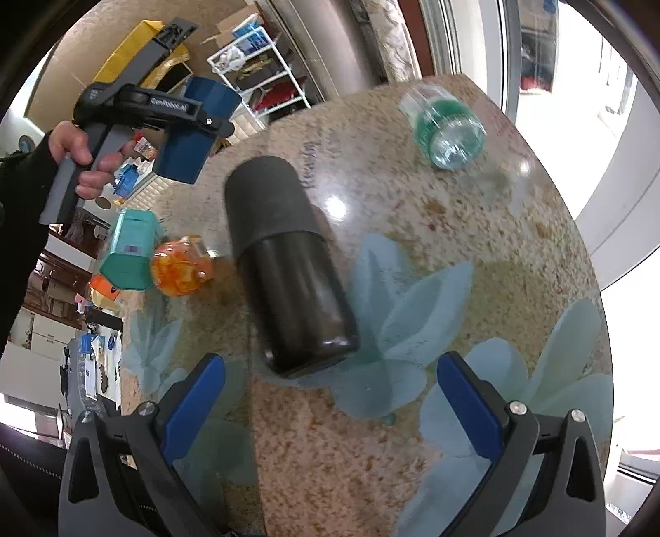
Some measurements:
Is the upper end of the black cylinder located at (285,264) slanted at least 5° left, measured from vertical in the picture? yes
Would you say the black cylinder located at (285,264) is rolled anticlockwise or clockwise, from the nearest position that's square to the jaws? anticlockwise
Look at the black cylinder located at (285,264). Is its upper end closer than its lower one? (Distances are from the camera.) no
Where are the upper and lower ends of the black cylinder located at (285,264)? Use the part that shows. (256,157) and (319,369)
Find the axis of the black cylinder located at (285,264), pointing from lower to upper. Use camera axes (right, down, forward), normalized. (-0.33, -0.86, 0.39)
